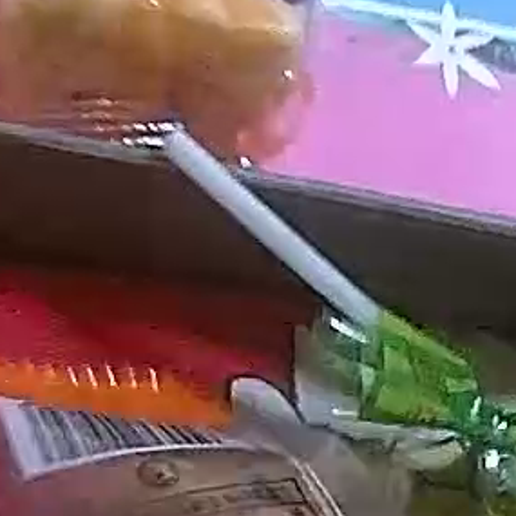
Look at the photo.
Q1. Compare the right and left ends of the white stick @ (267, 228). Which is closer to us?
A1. the left end

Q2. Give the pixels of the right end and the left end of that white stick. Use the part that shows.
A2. (373, 325) and (161, 131)

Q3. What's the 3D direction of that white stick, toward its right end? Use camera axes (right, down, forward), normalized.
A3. (0.72, 0.65, 0.22)

